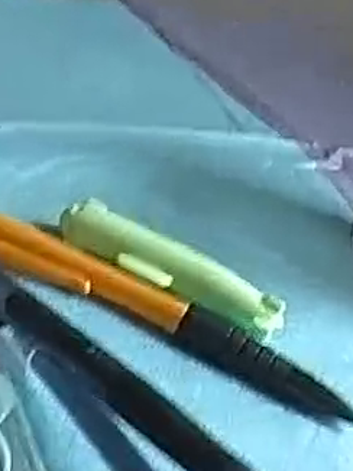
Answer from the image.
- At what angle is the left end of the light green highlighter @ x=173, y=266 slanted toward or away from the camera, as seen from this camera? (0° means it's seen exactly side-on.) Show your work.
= Ends: left x=62, y=213; right x=281, y=325
Axis, right to left (right, down, forward): (-0.88, -0.45, 0.14)
Result: away from the camera by 7°
